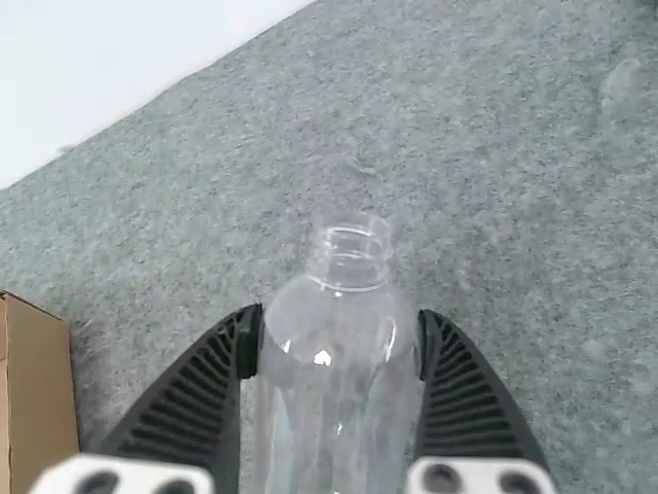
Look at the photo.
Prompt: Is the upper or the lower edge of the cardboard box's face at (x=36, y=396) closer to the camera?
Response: The lower edge

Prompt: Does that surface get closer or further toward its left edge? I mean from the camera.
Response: Closer

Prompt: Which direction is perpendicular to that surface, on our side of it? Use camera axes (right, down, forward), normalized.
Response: (0.88, -0.46, 0.06)

